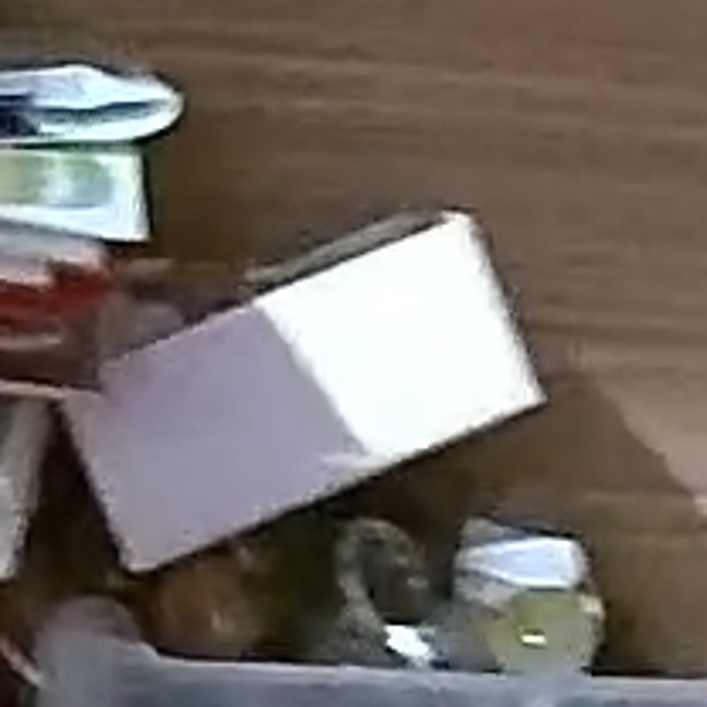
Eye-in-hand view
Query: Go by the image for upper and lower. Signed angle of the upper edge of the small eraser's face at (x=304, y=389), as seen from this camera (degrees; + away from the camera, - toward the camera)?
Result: -7
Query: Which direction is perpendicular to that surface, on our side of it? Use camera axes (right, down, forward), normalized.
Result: x=0.07, y=0.11, z=-0.99
